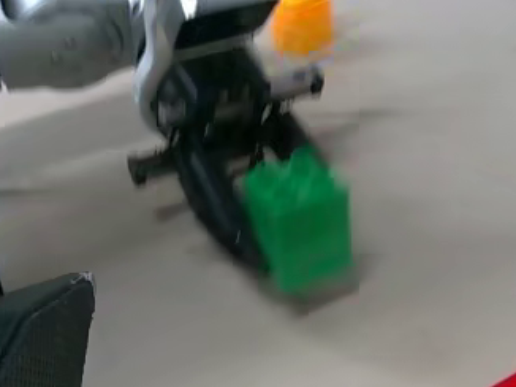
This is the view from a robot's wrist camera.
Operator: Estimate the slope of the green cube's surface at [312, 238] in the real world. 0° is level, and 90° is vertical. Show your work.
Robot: Normal (right, down, forward): x=0.35, y=0.49, z=-0.80
Up: x=-0.13, y=-0.78, z=-0.61
Result: 86 degrees.
